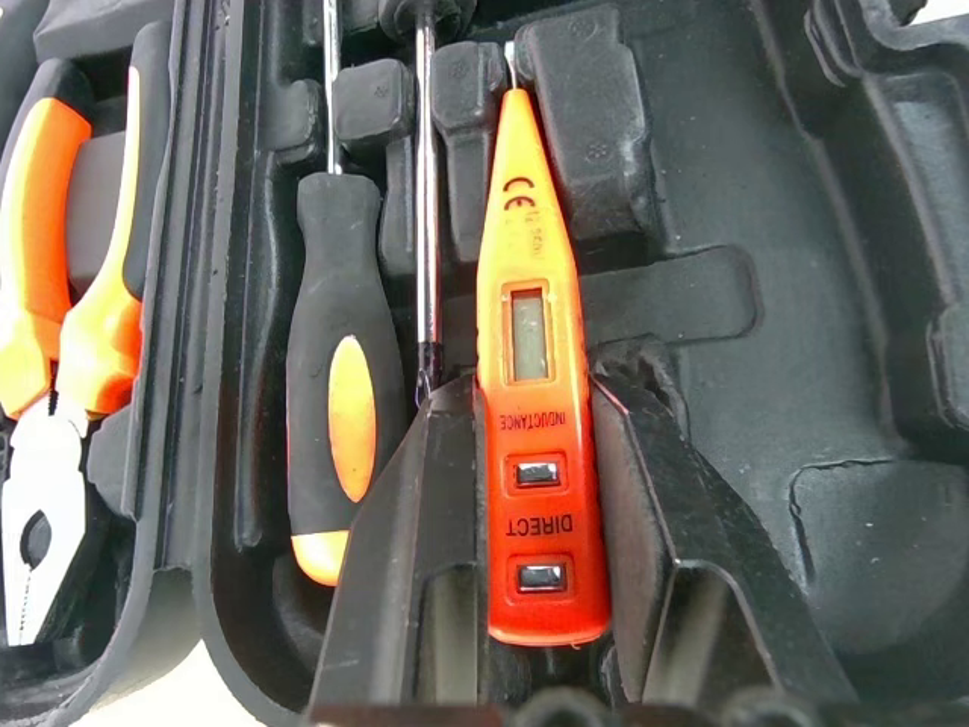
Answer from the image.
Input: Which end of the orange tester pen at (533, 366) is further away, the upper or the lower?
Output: The upper end
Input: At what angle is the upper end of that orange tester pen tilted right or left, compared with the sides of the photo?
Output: 4 deg left
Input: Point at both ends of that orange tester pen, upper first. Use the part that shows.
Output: (513, 88) and (552, 645)
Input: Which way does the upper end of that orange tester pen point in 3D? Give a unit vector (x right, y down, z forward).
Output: [-0.03, -0.89, 0.45]
